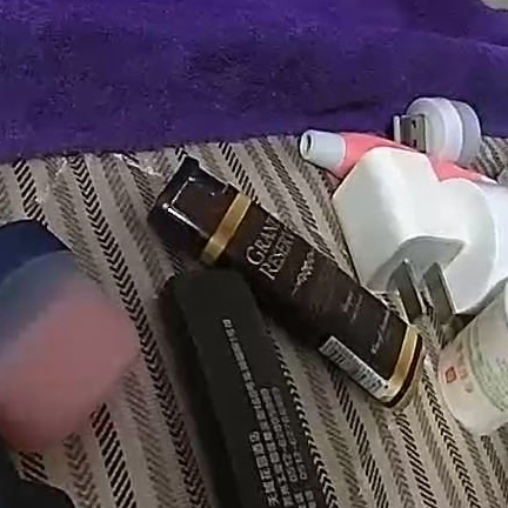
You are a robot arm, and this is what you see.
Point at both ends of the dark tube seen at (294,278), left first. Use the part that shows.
(164,181) and (416,381)
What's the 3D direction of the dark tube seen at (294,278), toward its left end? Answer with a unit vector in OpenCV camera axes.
[-0.81, -0.58, -0.08]
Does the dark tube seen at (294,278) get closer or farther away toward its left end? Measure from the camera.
Closer
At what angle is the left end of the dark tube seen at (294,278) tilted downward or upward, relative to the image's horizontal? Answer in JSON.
{"direction": "up", "degrees": 39}
